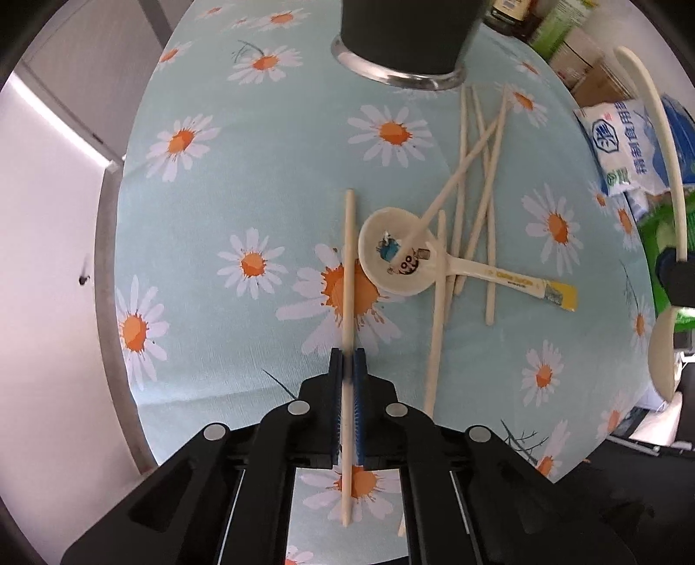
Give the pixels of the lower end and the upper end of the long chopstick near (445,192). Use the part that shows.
(390,264) and (497,119)
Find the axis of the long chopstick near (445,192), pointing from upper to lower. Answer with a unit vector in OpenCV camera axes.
[-0.61, 0.77, -0.19]
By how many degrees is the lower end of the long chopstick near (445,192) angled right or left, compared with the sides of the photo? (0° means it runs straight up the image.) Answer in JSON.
{"direction": "left", "degrees": 36}
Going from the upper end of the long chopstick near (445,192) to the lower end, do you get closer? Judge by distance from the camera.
Yes
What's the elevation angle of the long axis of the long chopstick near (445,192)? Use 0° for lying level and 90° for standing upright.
2°
